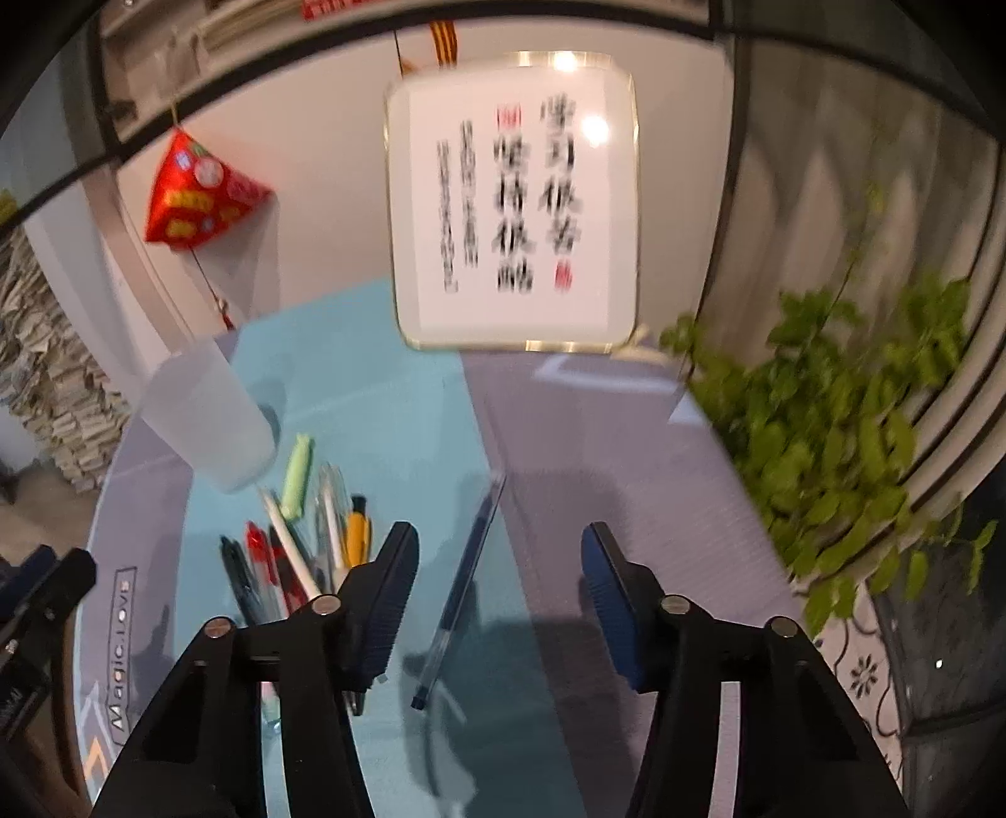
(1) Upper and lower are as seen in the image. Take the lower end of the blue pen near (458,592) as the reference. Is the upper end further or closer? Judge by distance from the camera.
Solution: Further.
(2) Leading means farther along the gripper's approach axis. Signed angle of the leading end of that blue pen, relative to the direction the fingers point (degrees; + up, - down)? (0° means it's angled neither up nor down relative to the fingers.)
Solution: 38
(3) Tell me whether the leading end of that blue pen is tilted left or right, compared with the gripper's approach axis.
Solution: Right.
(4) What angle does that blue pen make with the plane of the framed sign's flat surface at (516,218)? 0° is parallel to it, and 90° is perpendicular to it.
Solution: 64 degrees.
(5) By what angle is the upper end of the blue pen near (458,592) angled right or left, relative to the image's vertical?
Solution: Right by 19 degrees.
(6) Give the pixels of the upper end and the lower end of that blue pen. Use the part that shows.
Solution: (499,473) and (416,709)
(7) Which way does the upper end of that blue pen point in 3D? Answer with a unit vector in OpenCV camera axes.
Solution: (0.28, -0.74, 0.62)
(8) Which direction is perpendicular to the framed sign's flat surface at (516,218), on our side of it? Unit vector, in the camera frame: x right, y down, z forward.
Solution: (-0.14, 0.41, -0.90)
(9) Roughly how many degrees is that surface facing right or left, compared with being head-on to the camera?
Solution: Left by 6 degrees.
